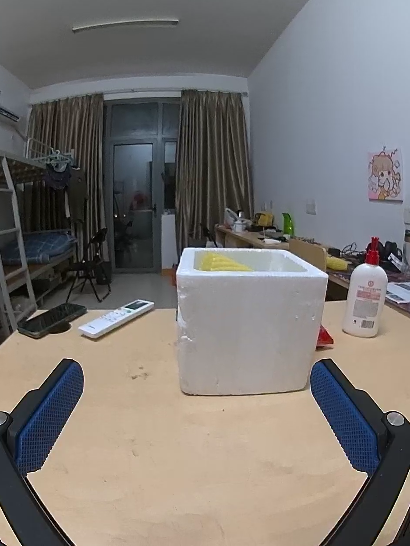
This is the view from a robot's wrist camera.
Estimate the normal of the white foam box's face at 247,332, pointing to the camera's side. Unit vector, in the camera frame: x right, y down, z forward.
(0.03, 0.25, -0.97)
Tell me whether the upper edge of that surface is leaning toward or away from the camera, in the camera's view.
Toward
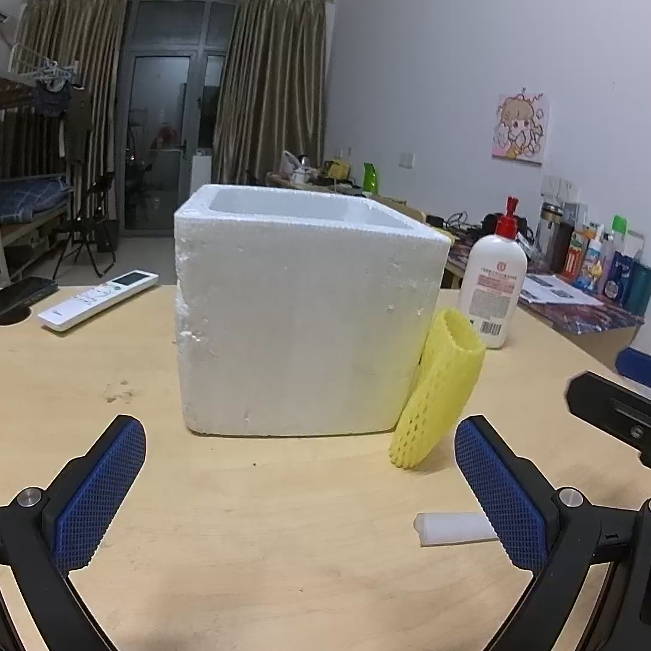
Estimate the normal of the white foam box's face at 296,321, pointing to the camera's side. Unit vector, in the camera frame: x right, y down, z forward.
(0.20, 0.46, -0.86)
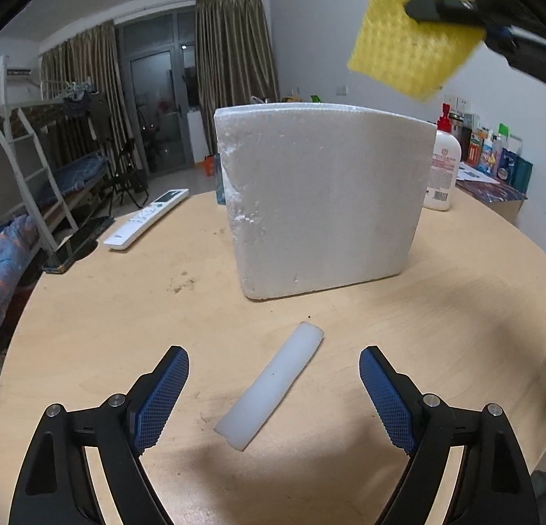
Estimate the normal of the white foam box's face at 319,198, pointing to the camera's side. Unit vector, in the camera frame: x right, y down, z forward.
(0.19, 0.60, -0.78)
